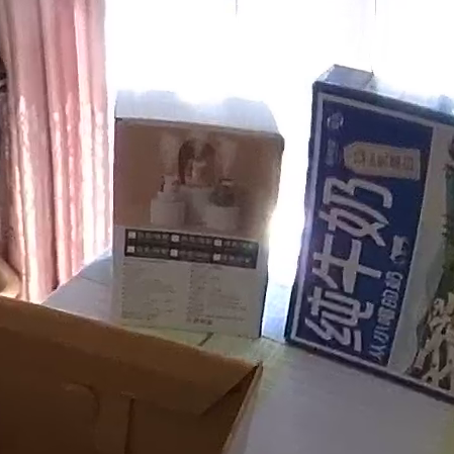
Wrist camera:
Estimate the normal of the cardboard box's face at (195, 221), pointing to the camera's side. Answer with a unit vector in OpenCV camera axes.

(0.04, 0.40, -0.91)

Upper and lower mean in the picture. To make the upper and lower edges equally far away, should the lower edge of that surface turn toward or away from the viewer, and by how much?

turn it toward the viewer by 24°

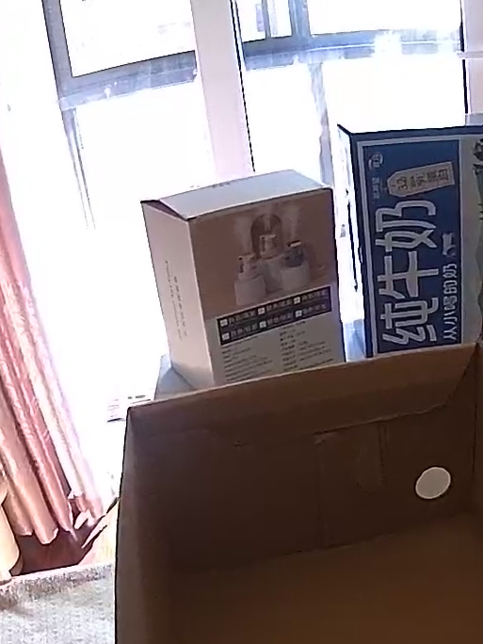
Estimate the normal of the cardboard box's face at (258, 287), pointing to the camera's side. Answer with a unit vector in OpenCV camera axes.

(0.39, 0.29, -0.88)

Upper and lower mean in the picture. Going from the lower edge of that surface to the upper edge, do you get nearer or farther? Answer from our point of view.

nearer

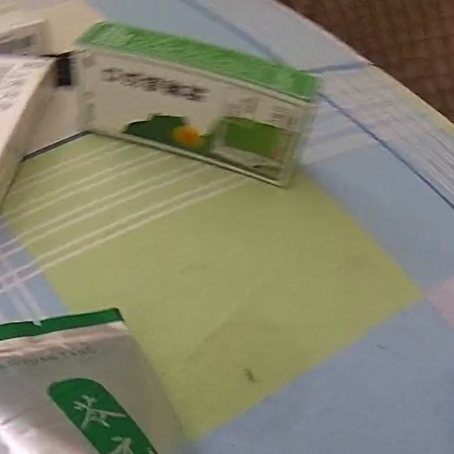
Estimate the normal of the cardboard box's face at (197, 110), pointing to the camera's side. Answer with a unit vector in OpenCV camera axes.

(-0.27, 0.66, -0.71)

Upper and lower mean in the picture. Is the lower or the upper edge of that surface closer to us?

the upper edge

